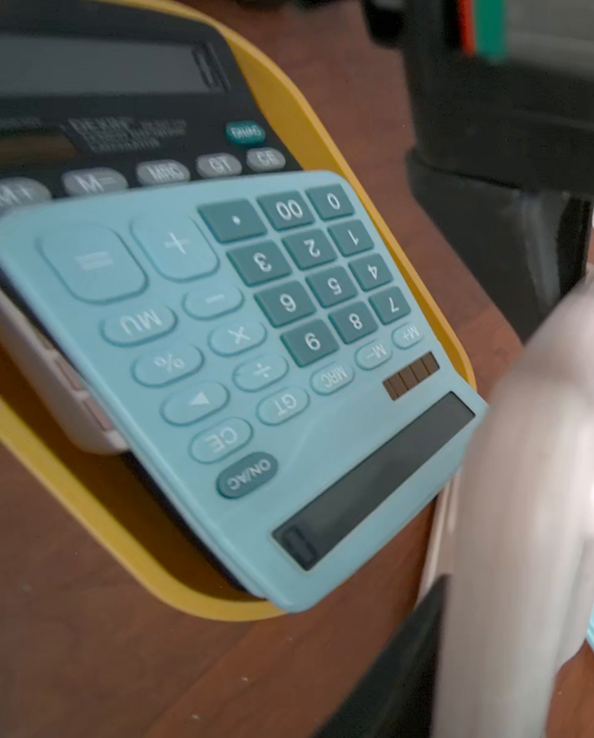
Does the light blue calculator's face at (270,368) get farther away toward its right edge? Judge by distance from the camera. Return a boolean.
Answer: true
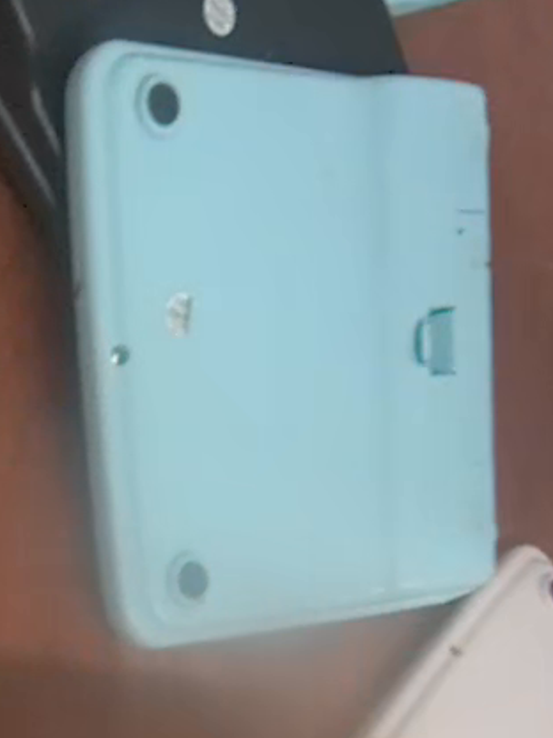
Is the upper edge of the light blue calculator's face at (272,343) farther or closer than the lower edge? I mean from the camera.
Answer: farther
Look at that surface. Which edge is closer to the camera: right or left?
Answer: left
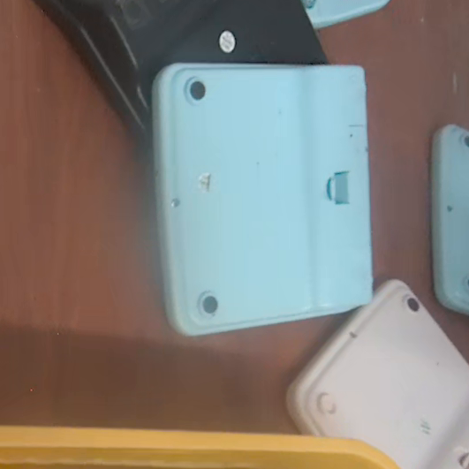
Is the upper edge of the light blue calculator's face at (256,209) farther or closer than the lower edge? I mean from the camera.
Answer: farther
